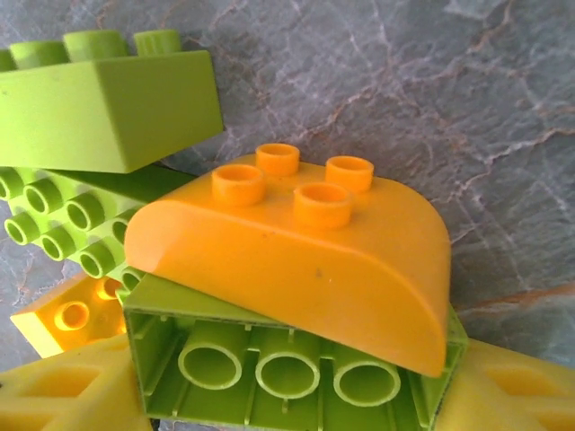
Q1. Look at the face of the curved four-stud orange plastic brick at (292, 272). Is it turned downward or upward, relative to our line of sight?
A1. downward

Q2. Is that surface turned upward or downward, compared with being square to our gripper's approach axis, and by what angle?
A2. 6° upward

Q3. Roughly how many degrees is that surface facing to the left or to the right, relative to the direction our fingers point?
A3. 23° to the left

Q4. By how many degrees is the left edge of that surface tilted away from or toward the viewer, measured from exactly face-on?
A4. 25° away from the viewer

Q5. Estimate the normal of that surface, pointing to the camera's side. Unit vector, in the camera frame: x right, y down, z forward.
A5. [-0.39, 0.33, -0.86]

